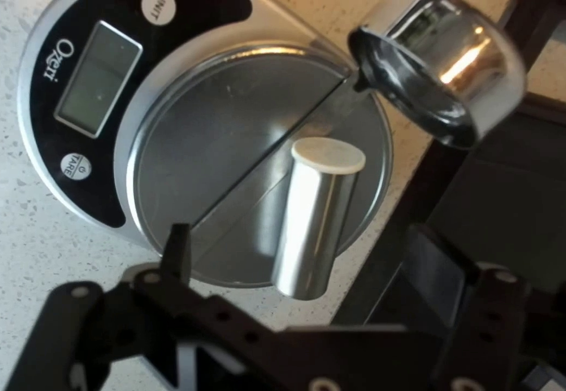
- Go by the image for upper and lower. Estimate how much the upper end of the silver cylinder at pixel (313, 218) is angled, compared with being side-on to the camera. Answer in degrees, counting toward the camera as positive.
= 31
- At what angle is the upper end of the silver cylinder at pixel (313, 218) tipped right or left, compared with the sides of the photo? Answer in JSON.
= {"direction": "right", "degrees": 13}
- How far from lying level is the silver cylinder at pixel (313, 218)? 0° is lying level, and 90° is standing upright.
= 1°
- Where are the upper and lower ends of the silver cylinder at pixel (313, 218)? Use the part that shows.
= (331, 138) and (294, 298)
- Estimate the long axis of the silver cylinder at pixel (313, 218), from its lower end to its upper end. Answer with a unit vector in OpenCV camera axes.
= [0.15, -0.87, -0.46]
